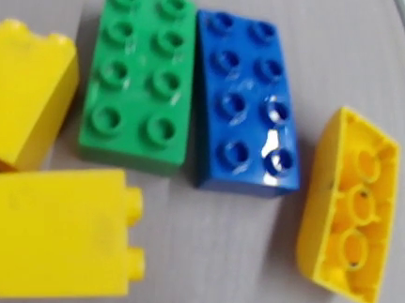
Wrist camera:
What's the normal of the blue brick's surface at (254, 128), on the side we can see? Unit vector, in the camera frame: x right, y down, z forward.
x=0.26, y=-0.27, z=-0.93
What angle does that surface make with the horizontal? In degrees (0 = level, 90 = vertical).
1 degree
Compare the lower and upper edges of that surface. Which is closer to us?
the lower edge
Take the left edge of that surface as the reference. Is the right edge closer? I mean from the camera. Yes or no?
no
